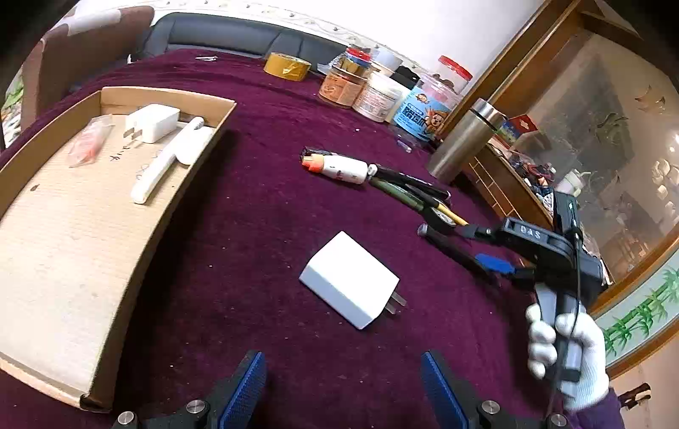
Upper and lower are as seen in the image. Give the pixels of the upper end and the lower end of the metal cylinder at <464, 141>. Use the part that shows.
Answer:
<494, 106> and <434, 176>
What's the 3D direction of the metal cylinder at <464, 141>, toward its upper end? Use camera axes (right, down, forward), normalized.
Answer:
(0.44, -0.70, -0.57)
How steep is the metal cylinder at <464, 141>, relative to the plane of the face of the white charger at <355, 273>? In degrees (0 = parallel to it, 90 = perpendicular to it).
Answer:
87°
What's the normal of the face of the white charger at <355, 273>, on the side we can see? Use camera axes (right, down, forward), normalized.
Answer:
(0.45, -0.66, -0.61)
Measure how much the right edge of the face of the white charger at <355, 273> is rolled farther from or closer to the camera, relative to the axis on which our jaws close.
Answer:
26° farther
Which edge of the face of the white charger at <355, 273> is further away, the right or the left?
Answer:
right
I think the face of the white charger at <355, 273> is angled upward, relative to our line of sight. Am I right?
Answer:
yes
